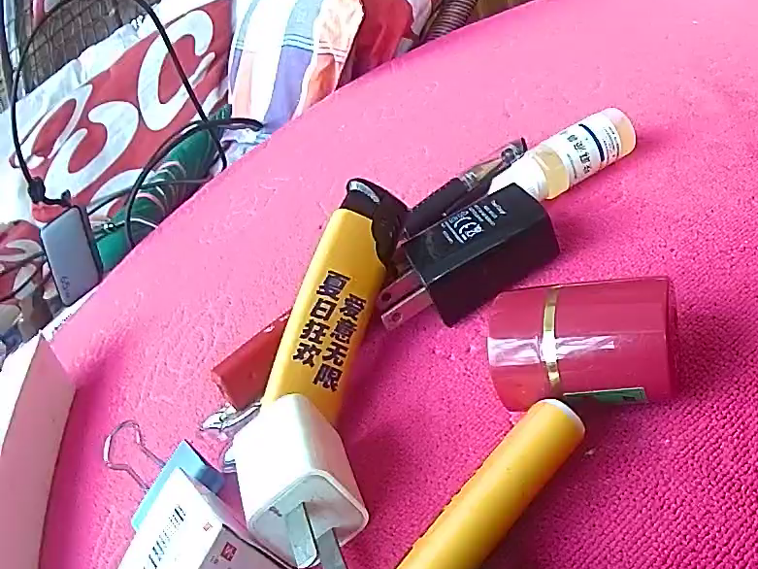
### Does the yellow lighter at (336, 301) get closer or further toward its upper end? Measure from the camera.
Further.

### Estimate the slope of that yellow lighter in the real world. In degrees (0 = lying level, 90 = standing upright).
14°.

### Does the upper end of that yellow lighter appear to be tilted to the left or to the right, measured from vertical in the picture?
To the right.

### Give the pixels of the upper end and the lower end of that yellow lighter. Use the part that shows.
(389, 191) and (294, 416)

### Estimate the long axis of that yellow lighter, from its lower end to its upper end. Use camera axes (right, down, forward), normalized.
(0.36, -0.84, 0.41)

